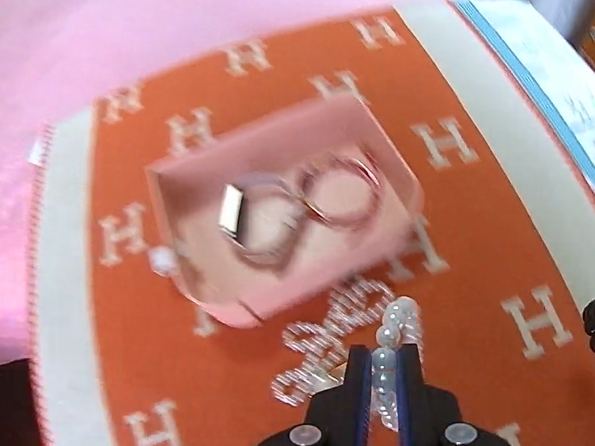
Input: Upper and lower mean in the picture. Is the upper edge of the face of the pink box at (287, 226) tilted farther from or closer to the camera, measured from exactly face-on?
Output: farther
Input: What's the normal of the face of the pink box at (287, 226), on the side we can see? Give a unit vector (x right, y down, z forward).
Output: [-0.13, -0.45, -0.88]
